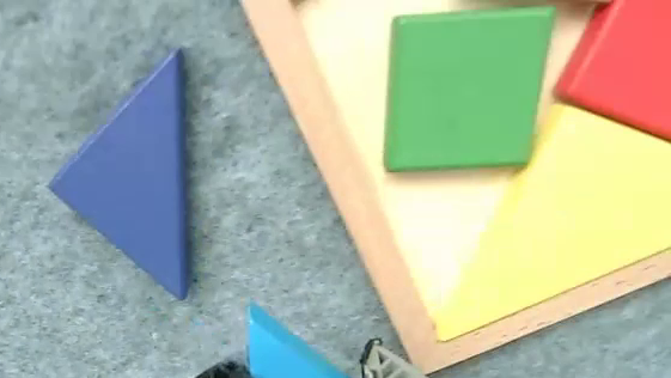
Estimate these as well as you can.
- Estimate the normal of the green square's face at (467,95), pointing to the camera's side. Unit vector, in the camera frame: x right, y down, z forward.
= (0.05, 0.27, -0.96)
